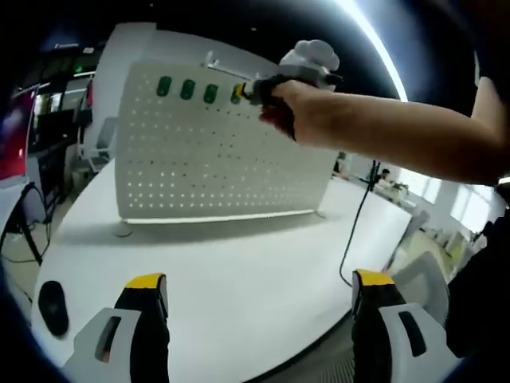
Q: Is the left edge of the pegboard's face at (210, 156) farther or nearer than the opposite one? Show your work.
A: Normal (right, down, forward): (0.49, 0.40, -0.77)
Result: nearer
